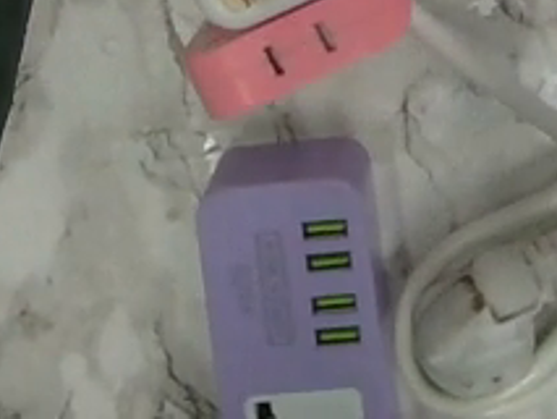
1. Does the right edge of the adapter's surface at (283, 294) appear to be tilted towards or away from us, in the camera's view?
Towards.
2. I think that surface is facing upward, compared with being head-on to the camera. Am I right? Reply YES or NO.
NO
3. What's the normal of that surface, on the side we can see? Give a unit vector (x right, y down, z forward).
[-0.13, 0.39, -0.91]
